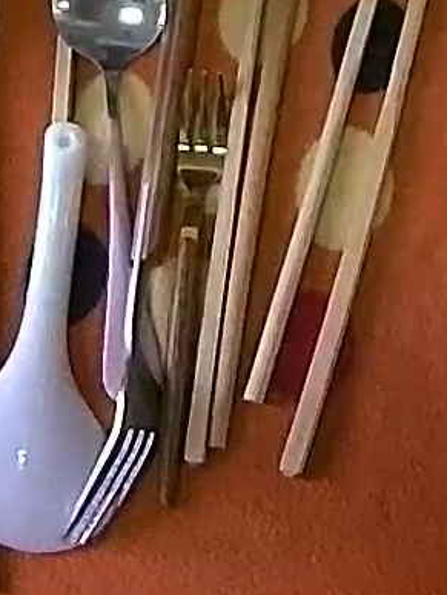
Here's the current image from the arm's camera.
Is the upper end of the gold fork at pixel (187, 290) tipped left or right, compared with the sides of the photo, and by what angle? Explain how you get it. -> Ends: upper (209, 72); lower (167, 505)
Result: 6° right
